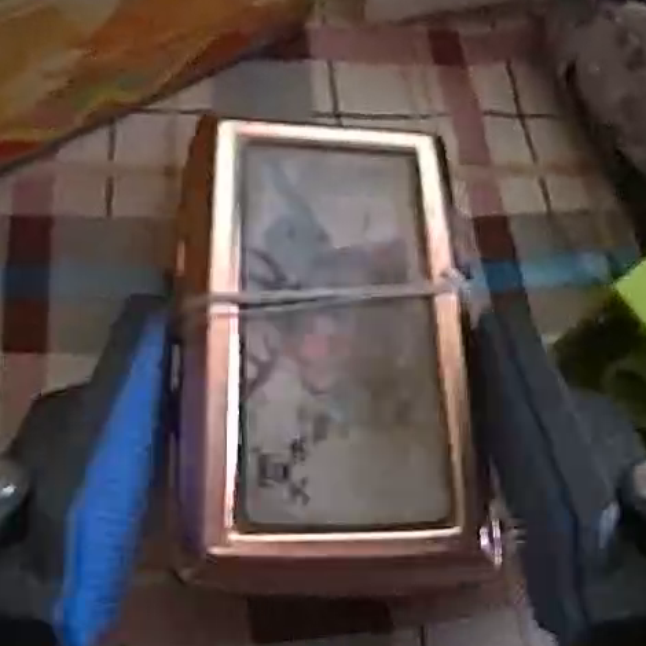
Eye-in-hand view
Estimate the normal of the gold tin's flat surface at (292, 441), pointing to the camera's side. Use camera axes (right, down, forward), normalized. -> x=0.13, y=-0.47, z=-0.87
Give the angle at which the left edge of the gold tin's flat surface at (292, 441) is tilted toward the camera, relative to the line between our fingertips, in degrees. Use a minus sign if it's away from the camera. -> 7
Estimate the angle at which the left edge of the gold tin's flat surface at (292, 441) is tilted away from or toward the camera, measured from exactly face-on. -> toward by 6°
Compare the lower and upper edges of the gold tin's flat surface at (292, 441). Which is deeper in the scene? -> upper
